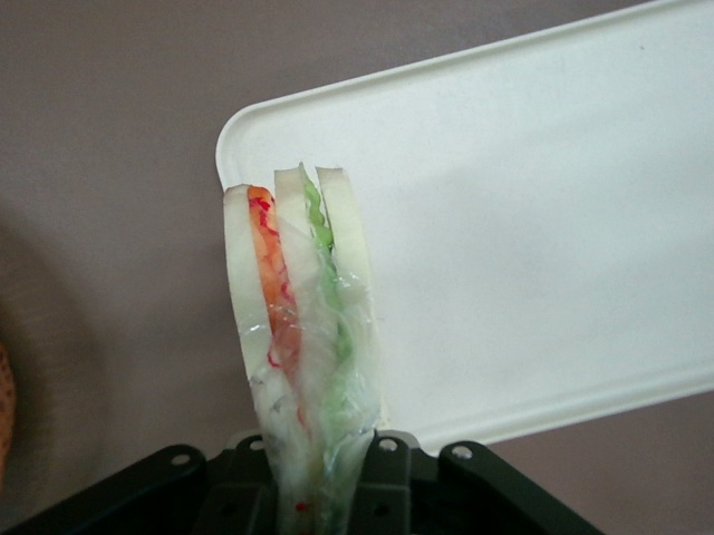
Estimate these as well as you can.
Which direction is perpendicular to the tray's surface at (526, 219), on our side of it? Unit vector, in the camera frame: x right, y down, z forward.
[0.02, 0.16, -0.99]
